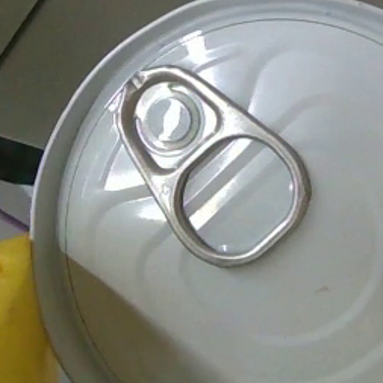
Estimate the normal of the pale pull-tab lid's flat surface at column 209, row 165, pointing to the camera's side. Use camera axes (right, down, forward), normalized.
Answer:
x=-0.32, y=-0.02, z=-0.95
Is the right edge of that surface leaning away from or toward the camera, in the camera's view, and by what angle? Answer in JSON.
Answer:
{"direction": "toward", "degrees": 17}
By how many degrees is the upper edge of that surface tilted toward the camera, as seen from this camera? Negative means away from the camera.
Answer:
-3
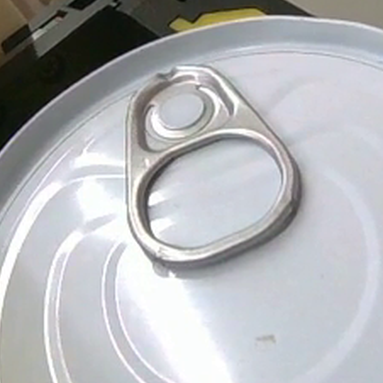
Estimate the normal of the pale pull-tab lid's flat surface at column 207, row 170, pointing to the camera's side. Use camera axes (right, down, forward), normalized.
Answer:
x=-0.33, y=-0.46, z=-0.82
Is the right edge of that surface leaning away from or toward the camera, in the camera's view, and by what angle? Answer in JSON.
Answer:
{"direction": "toward", "degrees": 21}
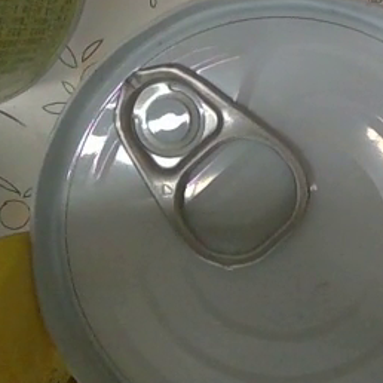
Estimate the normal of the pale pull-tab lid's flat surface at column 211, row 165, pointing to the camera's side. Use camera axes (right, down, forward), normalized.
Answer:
x=-0.18, y=0.23, z=-0.96
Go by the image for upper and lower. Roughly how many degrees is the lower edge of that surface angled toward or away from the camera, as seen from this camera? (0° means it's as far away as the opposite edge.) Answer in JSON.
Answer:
{"direction": "away", "degrees": 11}
